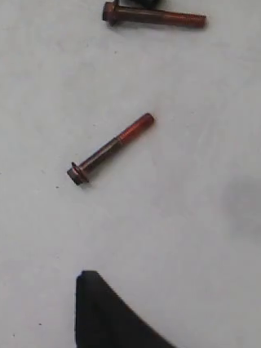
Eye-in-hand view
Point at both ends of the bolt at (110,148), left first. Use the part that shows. (71,179) and (152,116)
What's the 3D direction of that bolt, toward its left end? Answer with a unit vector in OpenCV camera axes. (-0.79, 0.61, -0.06)
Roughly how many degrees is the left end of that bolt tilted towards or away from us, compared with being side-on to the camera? Towards by 3 degrees
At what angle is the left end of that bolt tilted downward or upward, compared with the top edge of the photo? Down by 38 degrees
